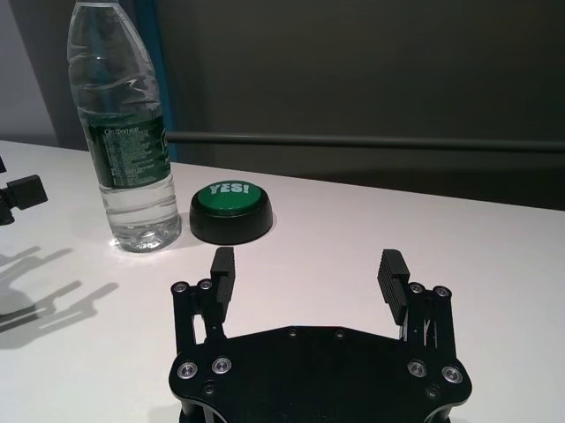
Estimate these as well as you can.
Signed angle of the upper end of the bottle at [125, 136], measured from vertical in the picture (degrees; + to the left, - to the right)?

13

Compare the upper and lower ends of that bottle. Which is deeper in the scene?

Lower

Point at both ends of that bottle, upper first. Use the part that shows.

[94, 0] and [150, 250]

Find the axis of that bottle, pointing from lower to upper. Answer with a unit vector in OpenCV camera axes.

[0.03, -0.83, -0.55]

